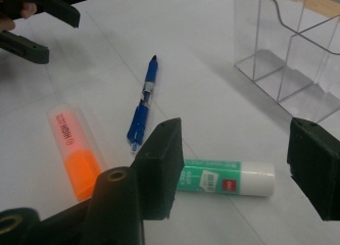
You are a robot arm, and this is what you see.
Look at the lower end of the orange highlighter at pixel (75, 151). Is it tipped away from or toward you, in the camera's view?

toward me

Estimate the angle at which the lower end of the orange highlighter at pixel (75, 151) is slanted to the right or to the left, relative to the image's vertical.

21 deg to the right

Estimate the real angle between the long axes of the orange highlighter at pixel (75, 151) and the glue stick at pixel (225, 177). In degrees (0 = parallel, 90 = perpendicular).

48 deg

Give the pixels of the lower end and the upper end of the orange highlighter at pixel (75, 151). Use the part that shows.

(92, 196) and (58, 105)

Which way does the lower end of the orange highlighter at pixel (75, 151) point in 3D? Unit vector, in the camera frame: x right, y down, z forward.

x=0.48, y=0.61, z=-0.63

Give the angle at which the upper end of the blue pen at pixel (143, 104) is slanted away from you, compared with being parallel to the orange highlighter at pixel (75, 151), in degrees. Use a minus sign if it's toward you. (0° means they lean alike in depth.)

-5

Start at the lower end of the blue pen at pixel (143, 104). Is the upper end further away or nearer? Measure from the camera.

further away

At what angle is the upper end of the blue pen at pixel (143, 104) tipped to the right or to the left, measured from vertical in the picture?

14 deg to the right

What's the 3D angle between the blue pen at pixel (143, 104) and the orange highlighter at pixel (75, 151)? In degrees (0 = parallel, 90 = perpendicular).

36 deg

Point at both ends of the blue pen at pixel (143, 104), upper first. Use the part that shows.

(156, 55) and (131, 152)

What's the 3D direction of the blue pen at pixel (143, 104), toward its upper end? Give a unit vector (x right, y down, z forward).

x=0.11, y=-0.79, z=0.61

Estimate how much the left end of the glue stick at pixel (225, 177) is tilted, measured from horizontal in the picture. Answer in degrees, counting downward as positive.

-4

